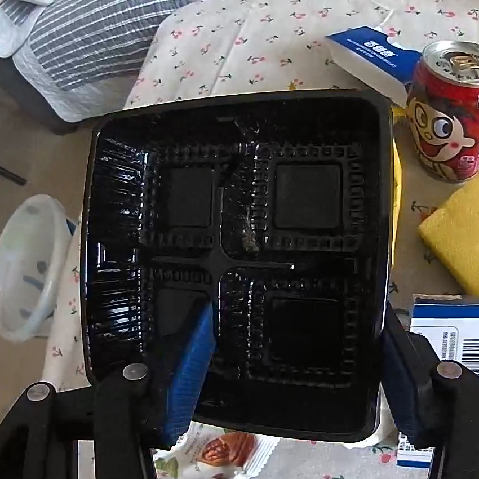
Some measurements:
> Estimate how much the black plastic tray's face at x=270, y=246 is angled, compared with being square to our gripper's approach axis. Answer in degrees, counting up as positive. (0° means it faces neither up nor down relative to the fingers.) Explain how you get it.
Normal (right, down, forward): [-0.40, -0.10, -0.91]
Fingers: [0.14, -0.32, 0.94]
Result: 24
